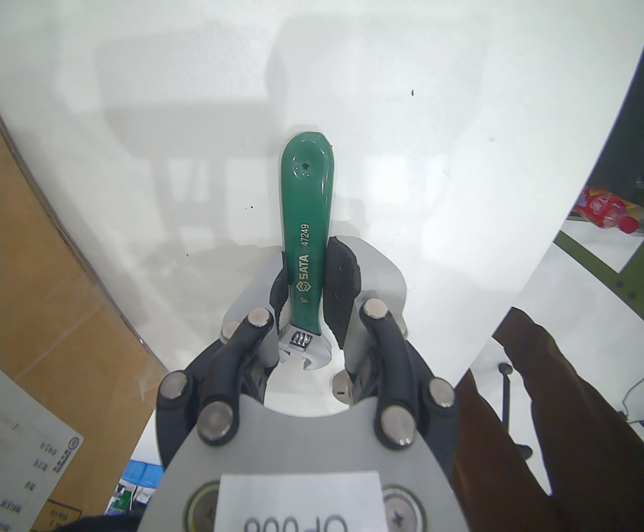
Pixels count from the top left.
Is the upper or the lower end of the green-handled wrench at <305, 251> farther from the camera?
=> Lower
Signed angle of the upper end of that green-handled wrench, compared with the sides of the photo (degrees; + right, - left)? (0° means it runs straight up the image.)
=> 1
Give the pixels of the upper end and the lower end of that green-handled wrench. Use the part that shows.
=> <307, 132> and <302, 369>
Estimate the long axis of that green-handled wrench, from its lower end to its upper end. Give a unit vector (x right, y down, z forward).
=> [0.05, -0.82, -0.57]
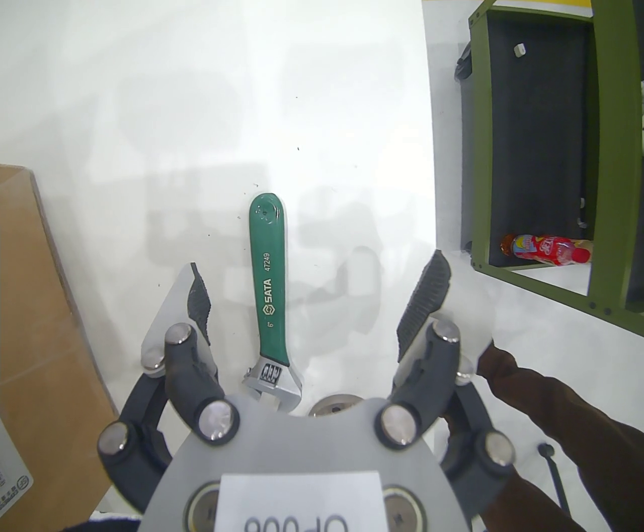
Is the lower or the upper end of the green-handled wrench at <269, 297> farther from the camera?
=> Lower
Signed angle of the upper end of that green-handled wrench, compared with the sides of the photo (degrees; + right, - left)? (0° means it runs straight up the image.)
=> -1
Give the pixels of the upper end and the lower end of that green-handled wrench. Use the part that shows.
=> <267, 193> and <272, 414>
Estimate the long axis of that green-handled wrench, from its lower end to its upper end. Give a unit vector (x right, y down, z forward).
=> [0.03, -0.96, -0.26]
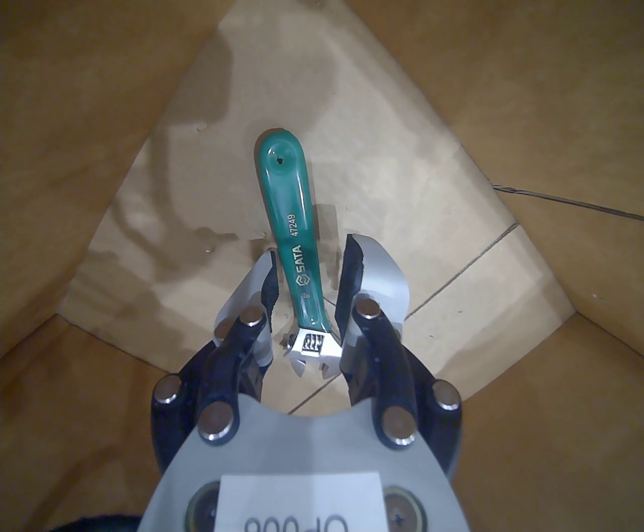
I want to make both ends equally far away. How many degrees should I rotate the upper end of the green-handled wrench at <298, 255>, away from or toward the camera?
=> Turn it 30 degrees away from the camera
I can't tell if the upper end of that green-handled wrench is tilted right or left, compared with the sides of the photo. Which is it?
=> Left
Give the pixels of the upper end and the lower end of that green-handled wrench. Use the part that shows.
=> <272, 131> and <322, 378>
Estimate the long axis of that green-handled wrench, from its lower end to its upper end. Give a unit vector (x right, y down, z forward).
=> [-0.14, -0.88, -0.45]
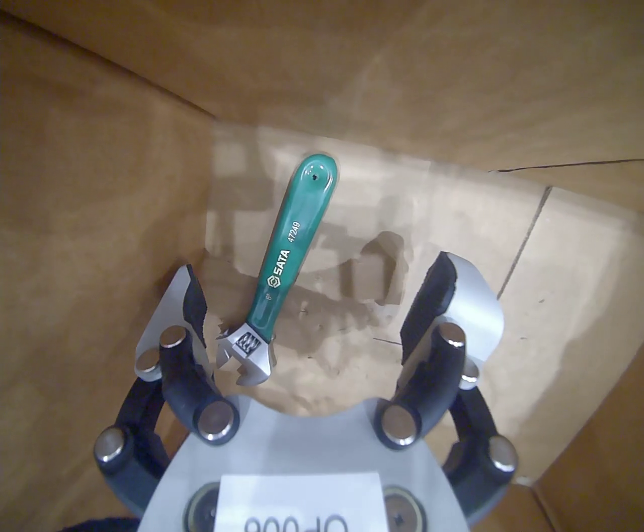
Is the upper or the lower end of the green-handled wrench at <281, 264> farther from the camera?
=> Lower
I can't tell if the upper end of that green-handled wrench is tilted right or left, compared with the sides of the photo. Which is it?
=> Right
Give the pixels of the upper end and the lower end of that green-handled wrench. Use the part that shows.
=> <325, 154> and <234, 382>
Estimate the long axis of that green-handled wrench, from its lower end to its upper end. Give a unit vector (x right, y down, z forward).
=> [0.39, -0.86, -0.31]
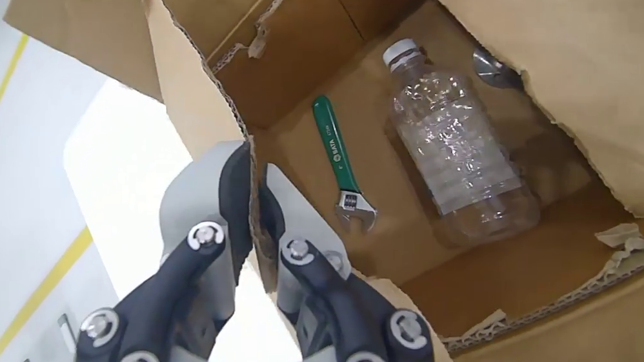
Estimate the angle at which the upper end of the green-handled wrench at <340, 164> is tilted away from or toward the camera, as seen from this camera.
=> 6 degrees away
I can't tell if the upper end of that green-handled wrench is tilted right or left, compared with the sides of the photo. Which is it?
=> Left
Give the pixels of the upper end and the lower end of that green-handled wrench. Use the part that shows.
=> <318, 97> and <362, 232>
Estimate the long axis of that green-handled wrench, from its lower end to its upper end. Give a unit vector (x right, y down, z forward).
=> [-0.29, -0.95, 0.06]
